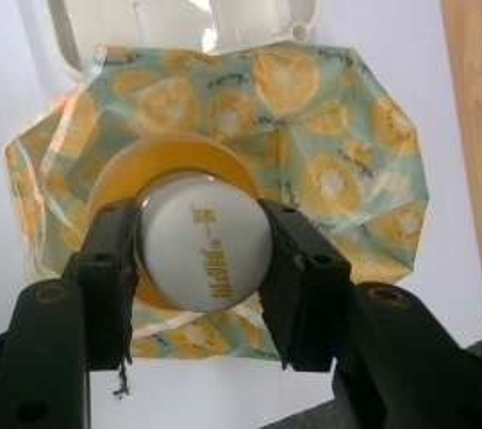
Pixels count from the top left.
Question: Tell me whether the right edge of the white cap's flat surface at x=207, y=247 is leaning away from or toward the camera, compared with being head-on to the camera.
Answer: Away.

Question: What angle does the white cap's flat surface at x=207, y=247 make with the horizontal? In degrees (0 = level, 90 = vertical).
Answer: 6°.

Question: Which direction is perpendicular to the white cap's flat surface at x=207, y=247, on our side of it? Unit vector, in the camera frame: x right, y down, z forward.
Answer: (0.28, 0.04, -0.96)

